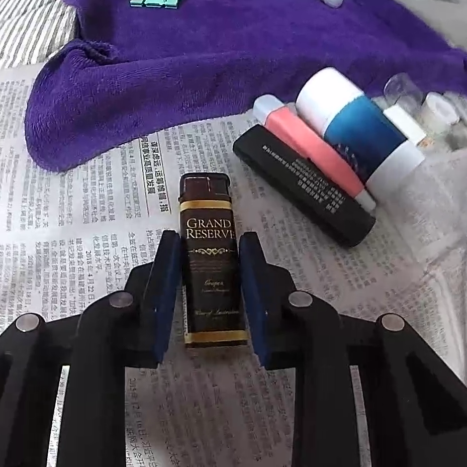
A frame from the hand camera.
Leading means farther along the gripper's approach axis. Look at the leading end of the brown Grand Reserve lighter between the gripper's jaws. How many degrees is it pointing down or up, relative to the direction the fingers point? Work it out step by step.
Ends: upper 203,172; lower 216,347
Axis, lower to upper (right, down, forward): (-0.11, -0.93, 0.36)
Fingers: (-0.09, -0.48, 0.88)
Result: 40° up
